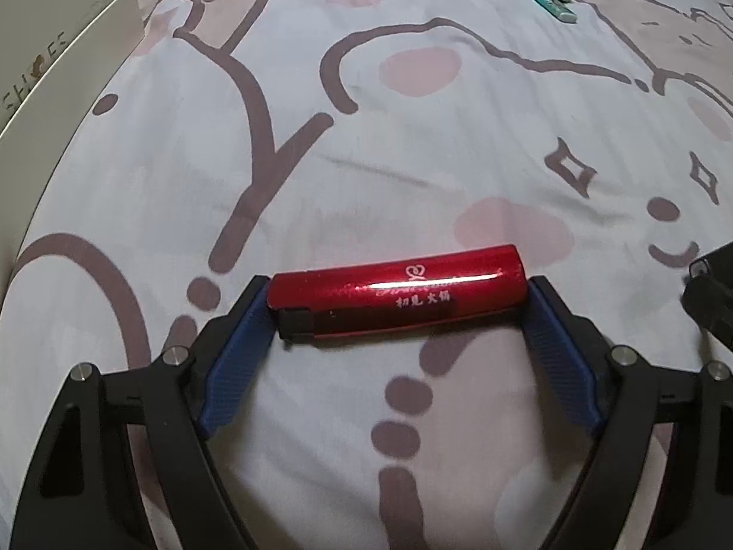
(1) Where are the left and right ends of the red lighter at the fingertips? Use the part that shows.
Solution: (x=267, y=312) and (x=525, y=272)
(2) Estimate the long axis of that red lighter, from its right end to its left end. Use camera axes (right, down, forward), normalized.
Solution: x=-0.99, y=0.15, z=0.06
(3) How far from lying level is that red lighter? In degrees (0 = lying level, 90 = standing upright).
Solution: 5 deg.
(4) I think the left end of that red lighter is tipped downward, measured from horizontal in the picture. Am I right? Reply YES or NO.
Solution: YES
